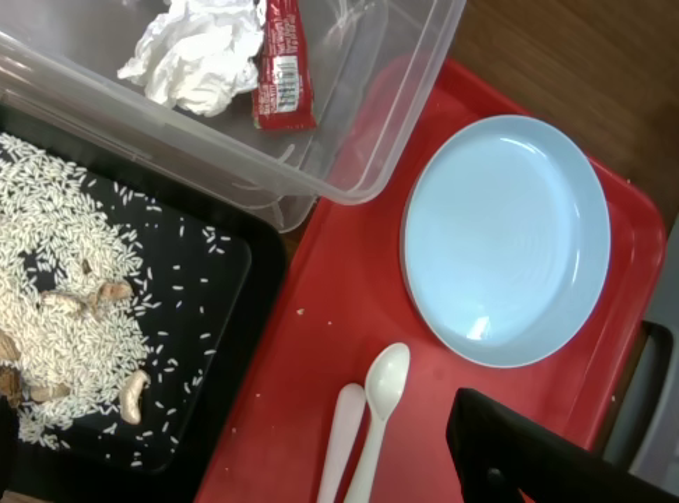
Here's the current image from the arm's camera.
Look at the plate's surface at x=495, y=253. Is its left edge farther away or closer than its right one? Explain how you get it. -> Normal (right, down, forward): x=0.46, y=0.03, z=-0.89
Result: Closer.
